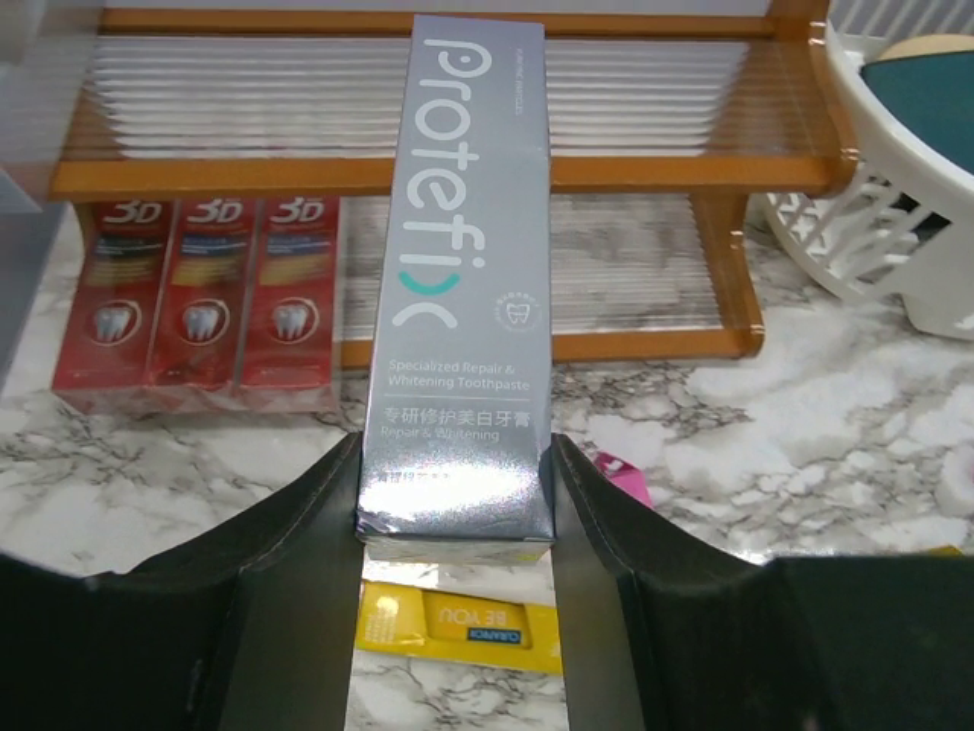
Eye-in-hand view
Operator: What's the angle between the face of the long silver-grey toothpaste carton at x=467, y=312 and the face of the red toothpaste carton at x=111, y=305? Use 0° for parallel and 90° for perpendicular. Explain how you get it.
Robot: Normal (right, down, forward): x=0.04, y=-0.44, z=-0.90
Other normal: x=0.06, y=-0.45, z=-0.89
Result: 1 degree
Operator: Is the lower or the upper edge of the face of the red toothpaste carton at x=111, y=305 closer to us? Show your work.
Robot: Normal (right, down, forward): x=0.06, y=-0.45, z=-0.89
Result: The lower edge
